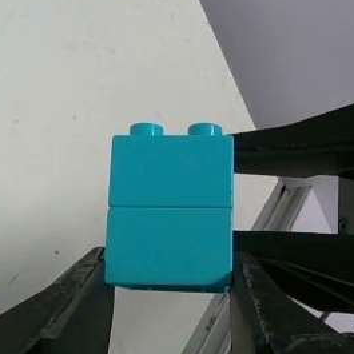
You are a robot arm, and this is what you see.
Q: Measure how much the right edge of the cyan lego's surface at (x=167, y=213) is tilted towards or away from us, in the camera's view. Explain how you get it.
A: Normal (right, down, forward): [-0.06, -0.27, -0.96]
Result: Towards us by 5°
